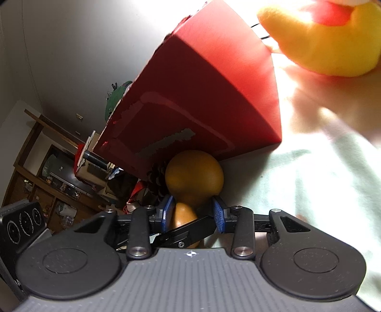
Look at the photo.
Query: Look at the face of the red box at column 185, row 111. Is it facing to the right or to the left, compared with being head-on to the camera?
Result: to the left
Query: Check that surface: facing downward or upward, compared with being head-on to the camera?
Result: downward
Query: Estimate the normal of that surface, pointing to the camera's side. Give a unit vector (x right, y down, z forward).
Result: x=-0.24, y=0.85, z=-0.47
